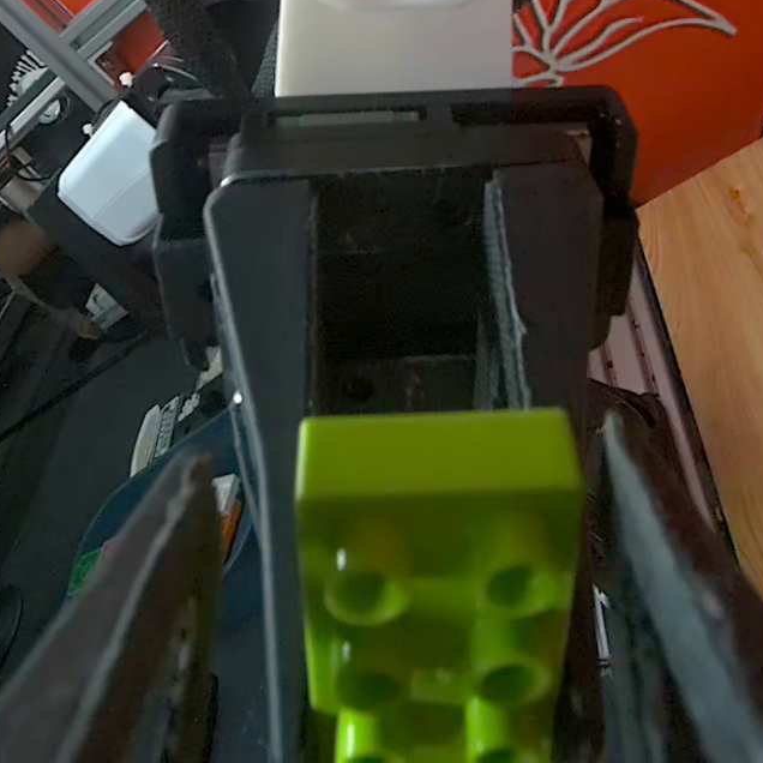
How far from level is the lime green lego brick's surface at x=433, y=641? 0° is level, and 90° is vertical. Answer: 84 deg
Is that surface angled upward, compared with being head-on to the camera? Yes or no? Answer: no
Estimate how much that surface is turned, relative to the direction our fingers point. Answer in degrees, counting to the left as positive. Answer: -1
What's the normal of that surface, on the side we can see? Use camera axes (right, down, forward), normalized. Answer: (-0.02, 0.66, -0.75)
